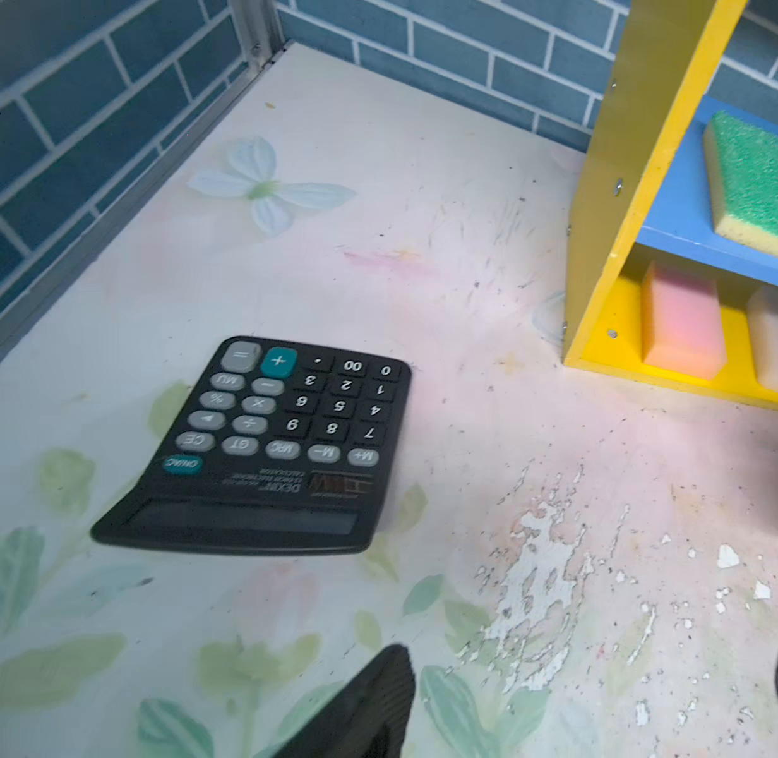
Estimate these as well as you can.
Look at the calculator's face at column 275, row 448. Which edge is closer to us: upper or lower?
the lower edge
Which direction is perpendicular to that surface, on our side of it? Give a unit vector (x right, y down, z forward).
[-0.03, -0.65, -0.76]
